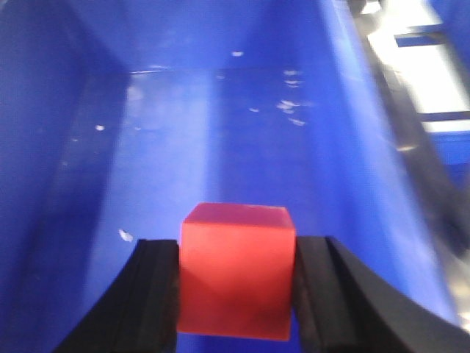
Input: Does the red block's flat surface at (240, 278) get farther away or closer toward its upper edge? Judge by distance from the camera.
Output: Closer.
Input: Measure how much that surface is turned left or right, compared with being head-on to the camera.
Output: 0°.
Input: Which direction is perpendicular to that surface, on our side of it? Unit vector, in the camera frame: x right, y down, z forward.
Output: (-0.02, 0.15, -0.99)
